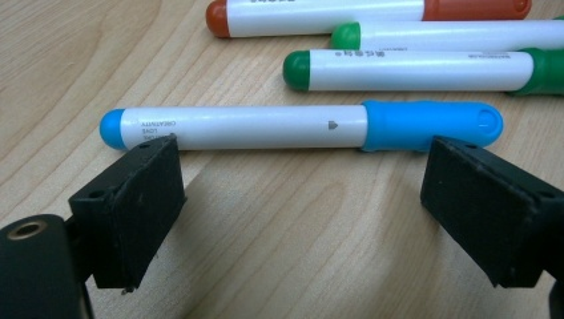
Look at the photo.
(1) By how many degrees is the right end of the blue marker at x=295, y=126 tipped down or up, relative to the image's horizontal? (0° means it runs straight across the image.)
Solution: 0 degrees
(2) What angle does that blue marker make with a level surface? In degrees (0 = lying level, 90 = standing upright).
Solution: 1 degree
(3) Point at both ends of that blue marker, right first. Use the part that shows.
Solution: x=502, y=127 and x=99, y=126
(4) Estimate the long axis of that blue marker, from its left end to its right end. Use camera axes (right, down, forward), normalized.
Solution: x=1.00, y=0.00, z=-0.02
